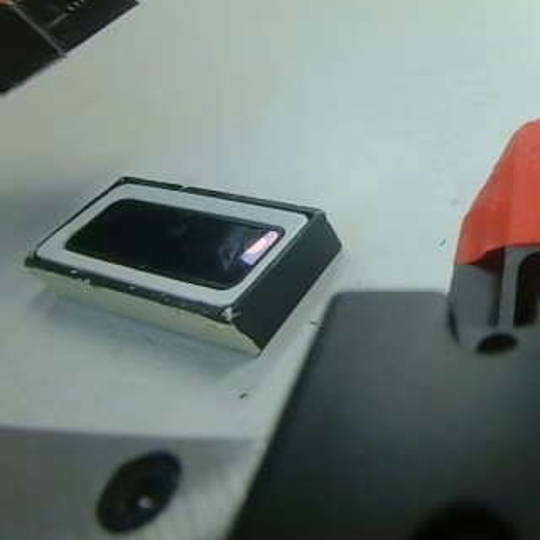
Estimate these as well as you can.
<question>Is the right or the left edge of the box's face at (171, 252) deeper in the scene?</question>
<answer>left</answer>
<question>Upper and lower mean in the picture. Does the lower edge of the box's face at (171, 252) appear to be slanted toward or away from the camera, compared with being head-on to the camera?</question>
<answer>toward</answer>
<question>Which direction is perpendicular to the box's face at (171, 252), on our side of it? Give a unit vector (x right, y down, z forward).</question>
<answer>x=-0.42, y=-0.65, z=-0.63</answer>
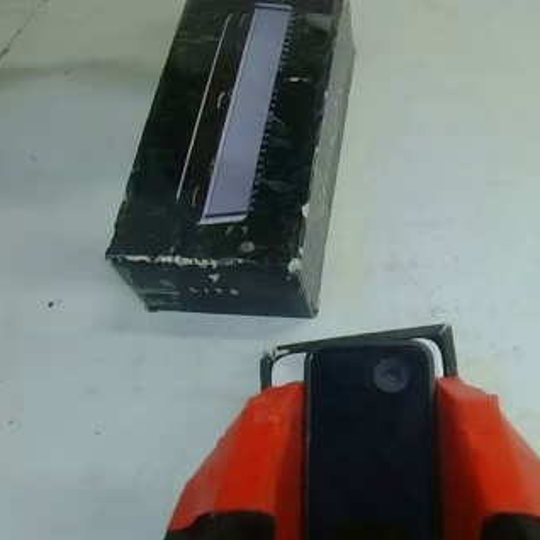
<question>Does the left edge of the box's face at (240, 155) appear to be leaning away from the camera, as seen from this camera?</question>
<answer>yes</answer>
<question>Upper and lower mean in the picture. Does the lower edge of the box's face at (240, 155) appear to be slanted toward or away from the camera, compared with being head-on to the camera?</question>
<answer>toward</answer>
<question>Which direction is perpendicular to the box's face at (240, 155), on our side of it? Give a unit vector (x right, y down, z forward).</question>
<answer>x=-0.24, y=-0.58, z=-0.78</answer>
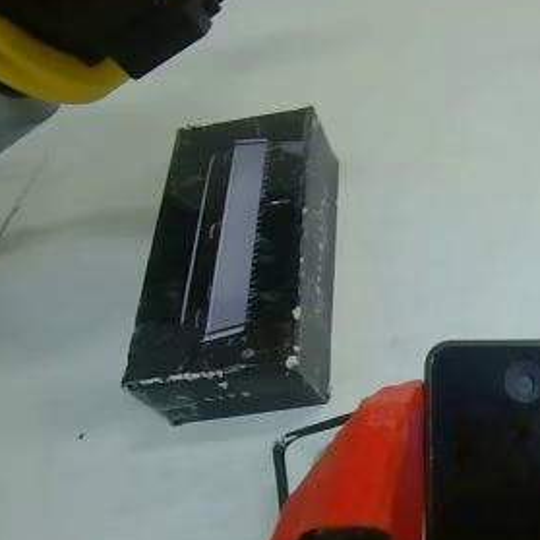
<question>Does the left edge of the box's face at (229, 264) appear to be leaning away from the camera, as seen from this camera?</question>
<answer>yes</answer>
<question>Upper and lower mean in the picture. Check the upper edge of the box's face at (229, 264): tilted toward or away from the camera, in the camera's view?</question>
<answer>away</answer>
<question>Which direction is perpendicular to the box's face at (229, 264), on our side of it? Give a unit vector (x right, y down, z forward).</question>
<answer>x=-0.42, y=-0.63, z=-0.65</answer>
